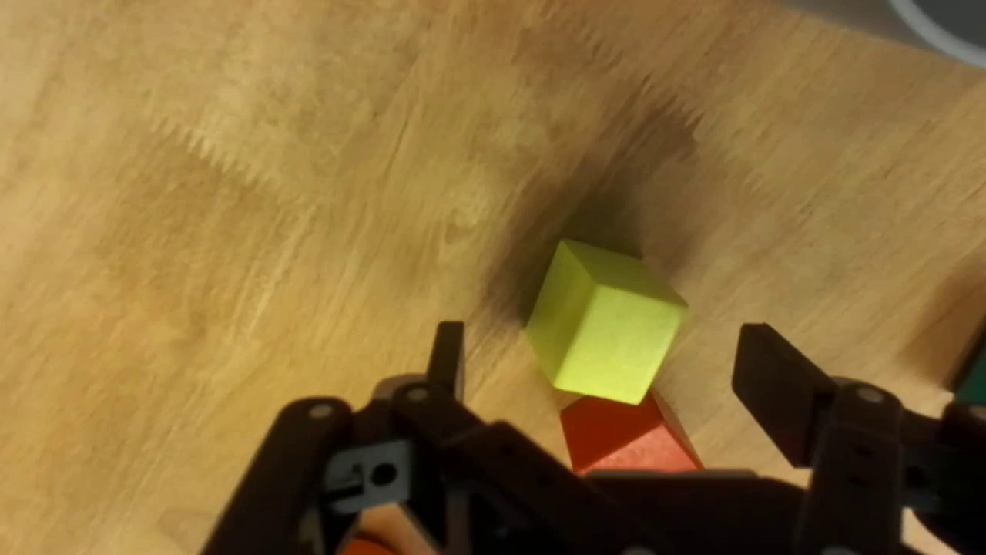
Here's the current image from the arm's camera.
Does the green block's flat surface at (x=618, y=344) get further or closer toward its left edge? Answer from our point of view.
closer
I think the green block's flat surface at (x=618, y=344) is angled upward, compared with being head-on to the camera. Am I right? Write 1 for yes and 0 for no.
0
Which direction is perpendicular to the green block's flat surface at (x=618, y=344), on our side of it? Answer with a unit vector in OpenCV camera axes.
(0.07, 0.41, -0.91)
